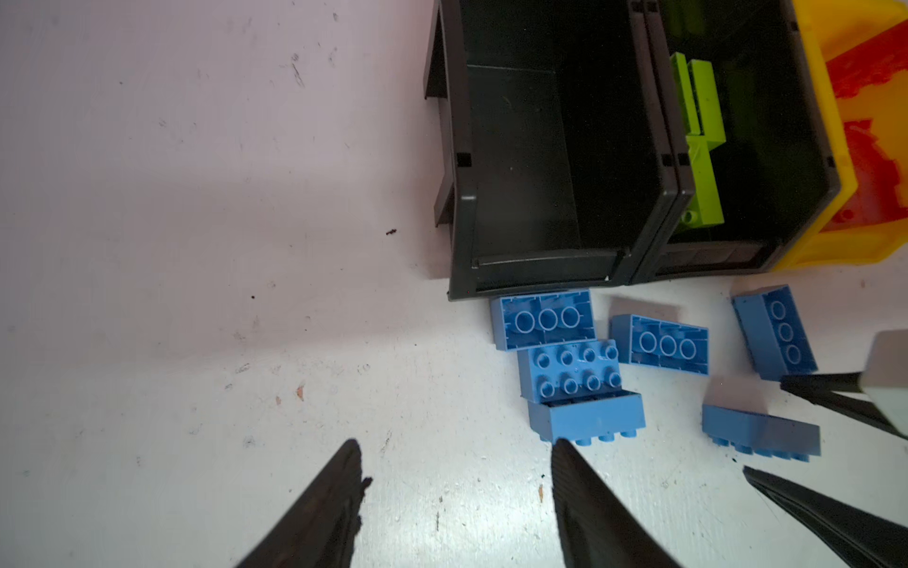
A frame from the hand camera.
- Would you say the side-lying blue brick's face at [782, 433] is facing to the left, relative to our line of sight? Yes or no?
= No
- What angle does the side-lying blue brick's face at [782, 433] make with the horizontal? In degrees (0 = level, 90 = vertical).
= 1 deg
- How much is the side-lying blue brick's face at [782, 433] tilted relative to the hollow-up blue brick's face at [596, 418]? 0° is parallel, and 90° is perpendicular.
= 1 deg
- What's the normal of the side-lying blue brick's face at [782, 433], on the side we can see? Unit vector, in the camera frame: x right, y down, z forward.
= (0.18, -0.14, -0.97)
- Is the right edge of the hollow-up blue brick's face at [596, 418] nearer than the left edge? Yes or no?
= No
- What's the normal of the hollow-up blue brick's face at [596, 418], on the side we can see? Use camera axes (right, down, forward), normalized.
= (0.19, -0.13, -0.97)
